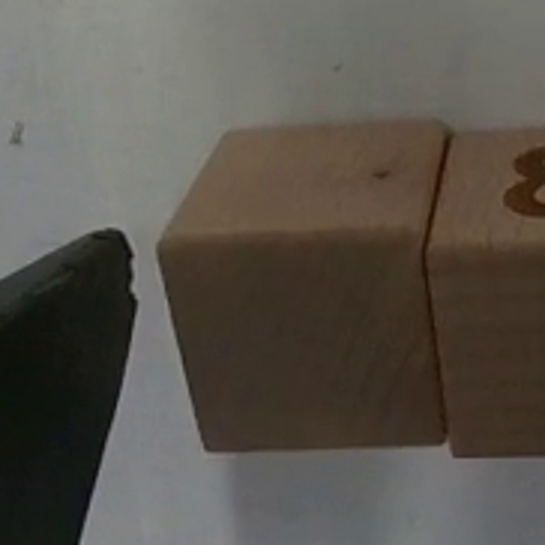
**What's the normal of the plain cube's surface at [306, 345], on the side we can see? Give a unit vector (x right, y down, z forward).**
x=-0.24, y=0.51, z=-0.83

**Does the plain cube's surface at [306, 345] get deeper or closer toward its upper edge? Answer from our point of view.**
closer

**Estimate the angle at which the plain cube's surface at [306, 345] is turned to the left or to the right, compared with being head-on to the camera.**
15° left

